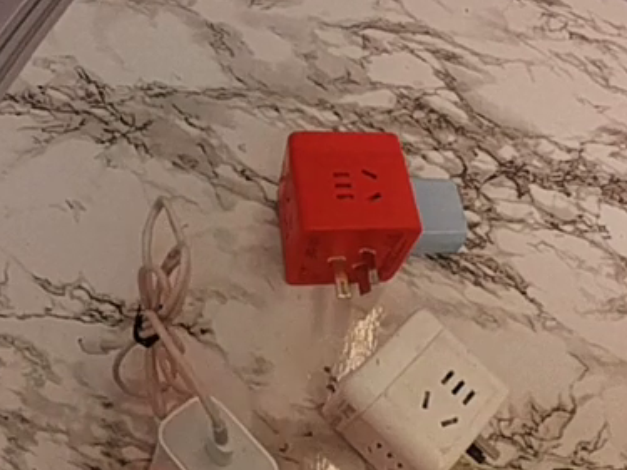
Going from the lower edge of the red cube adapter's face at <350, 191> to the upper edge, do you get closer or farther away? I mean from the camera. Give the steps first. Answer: Normal (right, down, forward): [0.15, -0.49, -0.86]
Result: Farther away
